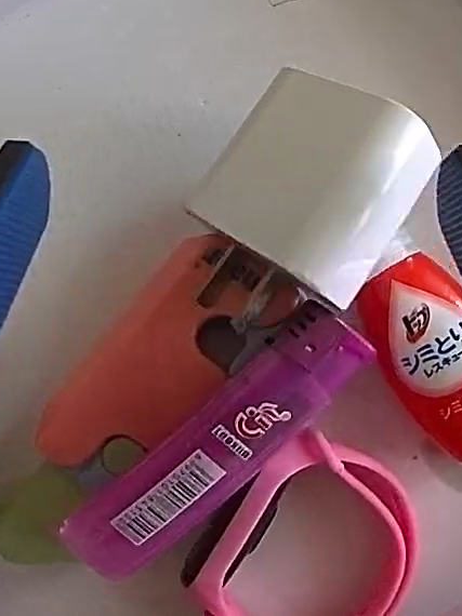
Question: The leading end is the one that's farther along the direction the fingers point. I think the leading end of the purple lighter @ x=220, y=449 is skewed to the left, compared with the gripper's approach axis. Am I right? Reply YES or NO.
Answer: NO

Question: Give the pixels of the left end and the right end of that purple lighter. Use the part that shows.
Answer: x=83, y=563 and x=347, y=322

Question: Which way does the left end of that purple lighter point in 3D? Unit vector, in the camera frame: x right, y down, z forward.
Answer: x=-0.69, y=0.72, z=-0.05

